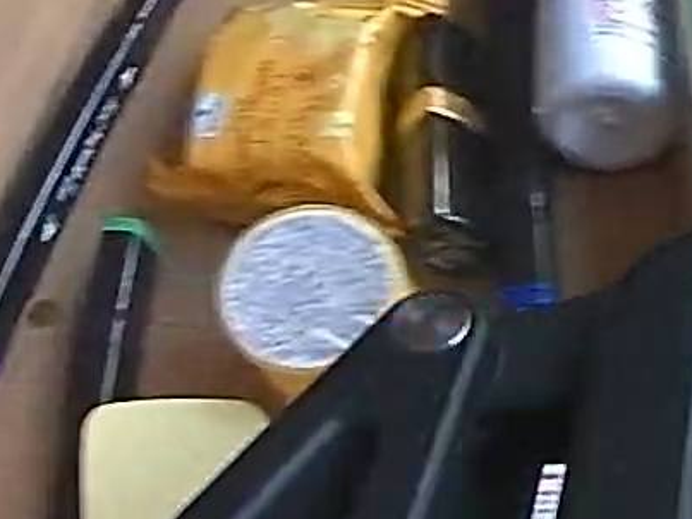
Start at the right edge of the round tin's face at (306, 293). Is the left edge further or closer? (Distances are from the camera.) Further.
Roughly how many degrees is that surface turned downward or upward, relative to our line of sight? Up by 33°.
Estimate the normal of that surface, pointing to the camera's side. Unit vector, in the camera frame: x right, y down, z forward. (-0.28, -0.54, -0.79)
